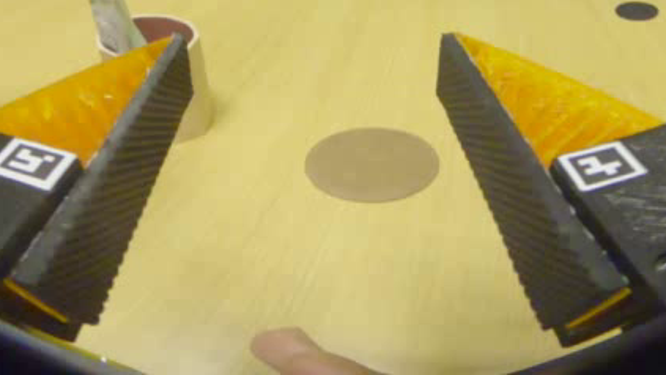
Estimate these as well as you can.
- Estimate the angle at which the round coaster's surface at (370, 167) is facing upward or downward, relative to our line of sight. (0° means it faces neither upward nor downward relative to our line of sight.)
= Up by 42 degrees
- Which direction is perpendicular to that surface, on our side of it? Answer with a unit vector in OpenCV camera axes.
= [-0.02, -0.63, -0.78]
